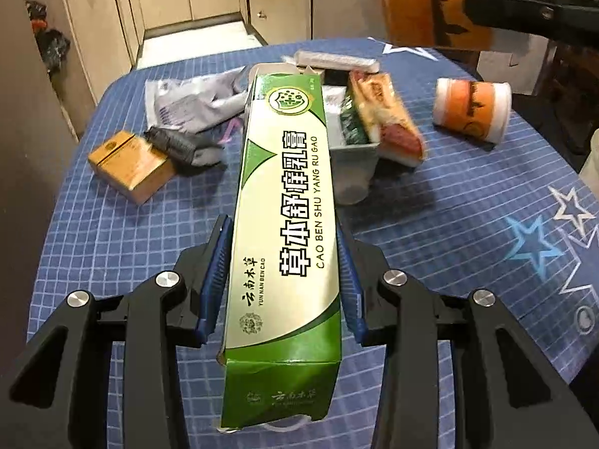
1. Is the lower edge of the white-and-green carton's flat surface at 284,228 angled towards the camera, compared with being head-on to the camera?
yep
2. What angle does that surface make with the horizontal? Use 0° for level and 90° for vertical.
9 degrees
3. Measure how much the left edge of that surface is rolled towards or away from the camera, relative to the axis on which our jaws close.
towards by 1 degree
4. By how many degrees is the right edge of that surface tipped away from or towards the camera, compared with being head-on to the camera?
away by 3 degrees
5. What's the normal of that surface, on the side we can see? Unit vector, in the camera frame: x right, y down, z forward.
x=0.09, y=-0.46, z=-0.88
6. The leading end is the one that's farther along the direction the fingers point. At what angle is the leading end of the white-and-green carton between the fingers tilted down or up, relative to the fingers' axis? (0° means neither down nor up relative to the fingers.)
up by 33 degrees
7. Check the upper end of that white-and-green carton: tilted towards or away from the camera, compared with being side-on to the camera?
away
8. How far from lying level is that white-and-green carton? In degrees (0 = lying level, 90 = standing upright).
9 degrees
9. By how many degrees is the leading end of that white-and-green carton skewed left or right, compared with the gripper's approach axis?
0 degrees
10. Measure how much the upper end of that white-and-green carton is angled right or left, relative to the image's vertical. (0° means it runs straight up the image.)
0 degrees
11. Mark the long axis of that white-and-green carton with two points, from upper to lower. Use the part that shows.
282,73 and 285,430
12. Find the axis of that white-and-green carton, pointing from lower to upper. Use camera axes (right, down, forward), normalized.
x=-0.04, y=-0.90, z=0.44
